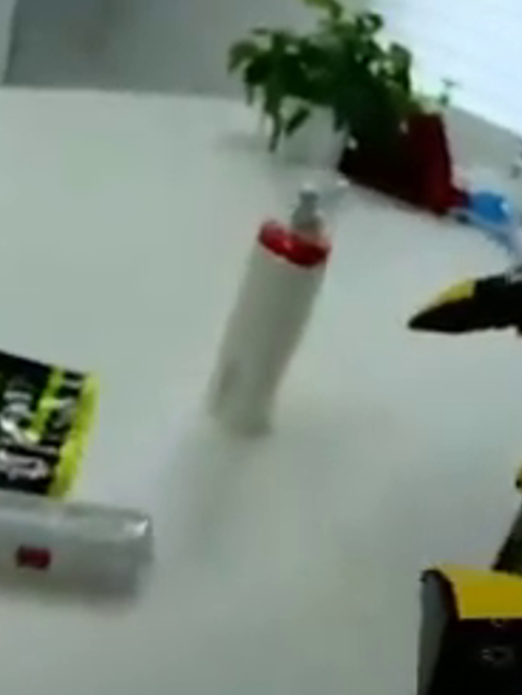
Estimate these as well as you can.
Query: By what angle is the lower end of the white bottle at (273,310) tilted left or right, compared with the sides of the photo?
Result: 19 degrees left
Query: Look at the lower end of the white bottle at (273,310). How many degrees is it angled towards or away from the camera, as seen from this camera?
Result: 24 degrees away from the camera
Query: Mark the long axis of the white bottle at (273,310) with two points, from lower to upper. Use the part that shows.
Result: (228,429) and (311,188)
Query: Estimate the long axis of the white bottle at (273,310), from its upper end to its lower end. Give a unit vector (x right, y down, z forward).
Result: [-0.31, 0.84, 0.44]
